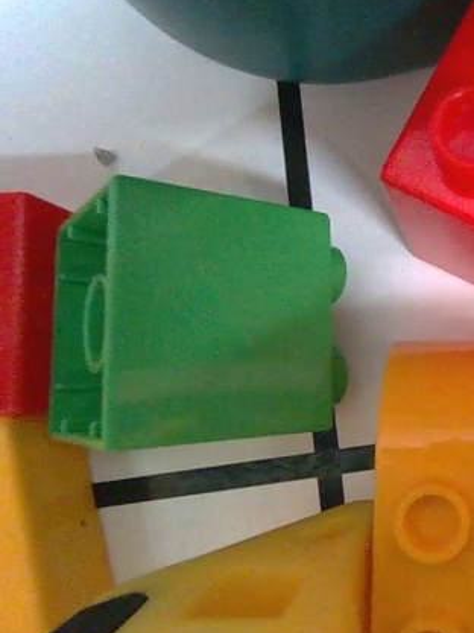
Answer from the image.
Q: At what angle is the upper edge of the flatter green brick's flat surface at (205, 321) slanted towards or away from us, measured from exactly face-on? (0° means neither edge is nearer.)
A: Away by 4°.
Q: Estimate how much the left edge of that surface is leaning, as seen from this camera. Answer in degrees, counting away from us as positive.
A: -18
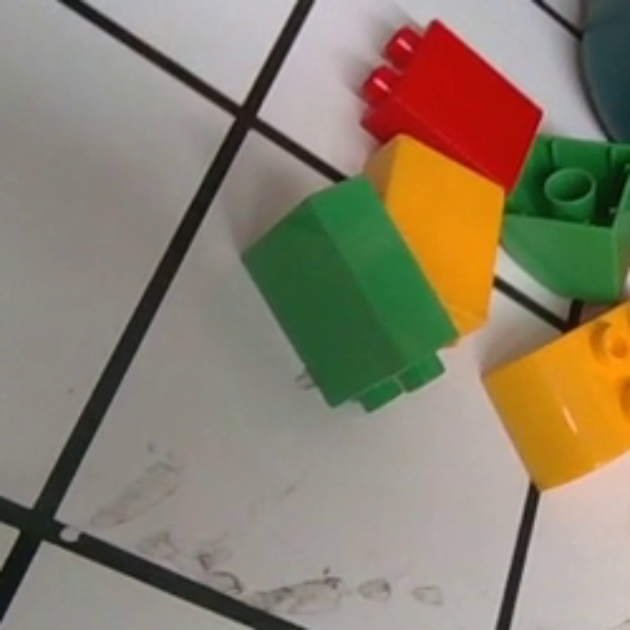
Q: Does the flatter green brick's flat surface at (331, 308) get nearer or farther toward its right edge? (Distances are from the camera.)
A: Nearer.
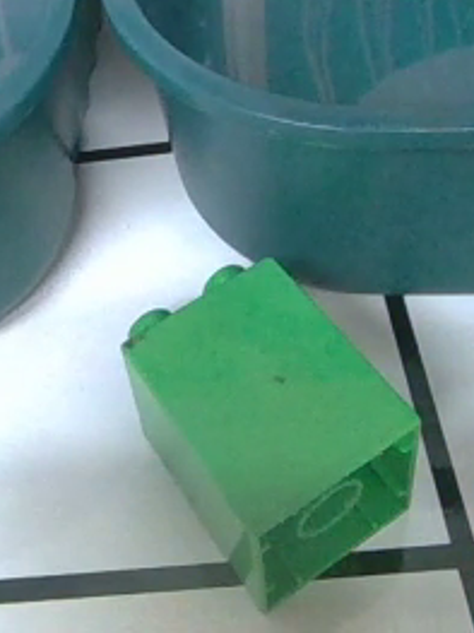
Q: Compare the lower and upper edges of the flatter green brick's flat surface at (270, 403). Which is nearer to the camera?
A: Lower.
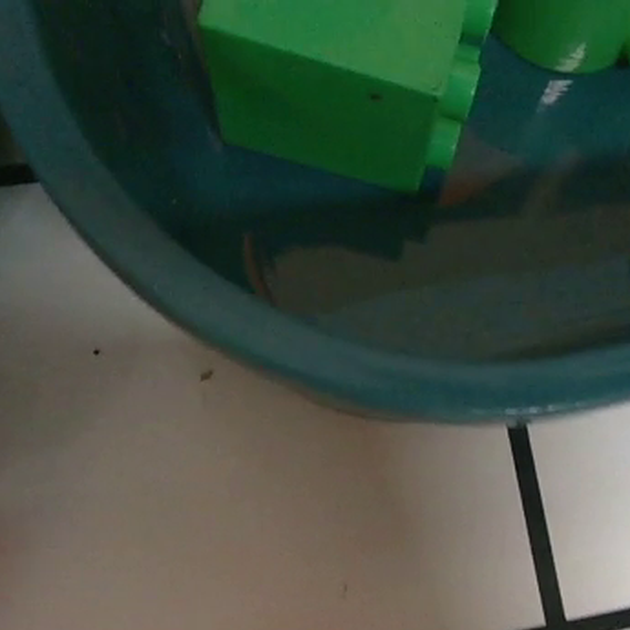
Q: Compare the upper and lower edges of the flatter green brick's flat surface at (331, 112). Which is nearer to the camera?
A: Upper.
